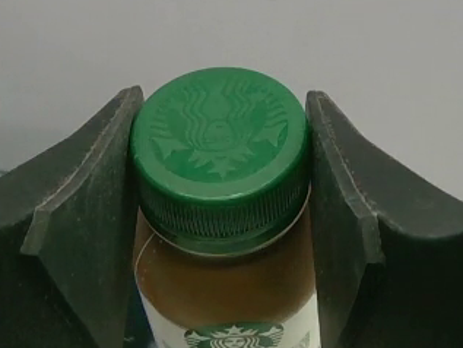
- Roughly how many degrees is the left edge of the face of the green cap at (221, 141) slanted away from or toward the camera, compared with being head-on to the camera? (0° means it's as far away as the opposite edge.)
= Away by 8 degrees
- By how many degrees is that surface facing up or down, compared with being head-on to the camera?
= Up by 39 degrees
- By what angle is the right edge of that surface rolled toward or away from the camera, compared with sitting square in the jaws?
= Toward by 4 degrees
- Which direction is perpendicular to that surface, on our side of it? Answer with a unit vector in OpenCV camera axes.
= [-0.09, -0.58, -0.81]
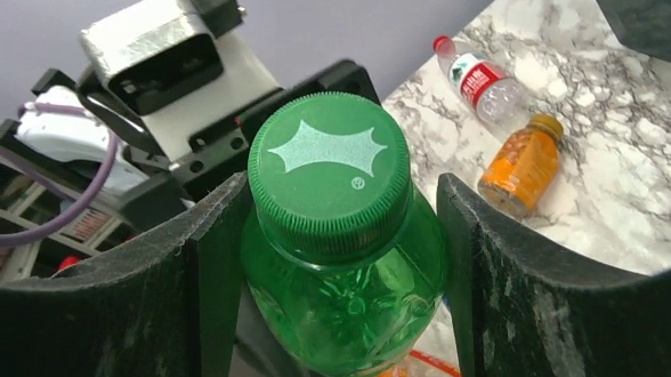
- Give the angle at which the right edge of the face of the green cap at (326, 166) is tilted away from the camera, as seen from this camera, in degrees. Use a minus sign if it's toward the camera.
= -6
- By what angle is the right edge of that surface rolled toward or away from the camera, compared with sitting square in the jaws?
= Away by 1 degree
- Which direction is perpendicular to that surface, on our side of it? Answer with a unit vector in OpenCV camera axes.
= [-0.07, -0.49, -0.87]
